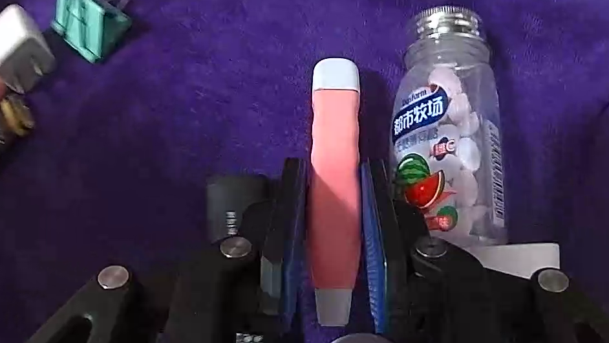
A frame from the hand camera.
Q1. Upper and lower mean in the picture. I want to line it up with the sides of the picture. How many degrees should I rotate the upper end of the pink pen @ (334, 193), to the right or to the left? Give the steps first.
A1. Ends: upper (335, 58); lower (334, 326)
Result: 0°

